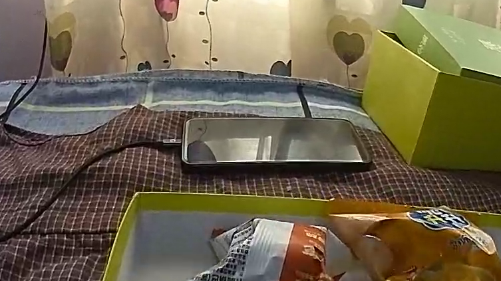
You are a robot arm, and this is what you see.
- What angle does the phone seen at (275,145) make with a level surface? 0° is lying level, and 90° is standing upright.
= 1°.
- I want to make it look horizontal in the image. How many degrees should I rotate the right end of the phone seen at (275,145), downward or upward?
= 0°.
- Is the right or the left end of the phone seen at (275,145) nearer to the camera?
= Left.
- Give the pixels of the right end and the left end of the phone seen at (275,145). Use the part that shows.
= (373,147) and (178,146)
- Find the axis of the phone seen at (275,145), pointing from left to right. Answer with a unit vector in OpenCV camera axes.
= (0.99, 0.00, 0.14)
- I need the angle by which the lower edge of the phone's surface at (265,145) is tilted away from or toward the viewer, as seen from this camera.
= 58° toward.
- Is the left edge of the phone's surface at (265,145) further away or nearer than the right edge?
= Nearer.
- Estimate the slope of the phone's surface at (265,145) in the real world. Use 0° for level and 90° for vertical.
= 0°.
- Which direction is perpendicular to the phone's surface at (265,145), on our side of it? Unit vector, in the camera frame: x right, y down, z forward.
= (0.09, -0.85, -0.52)
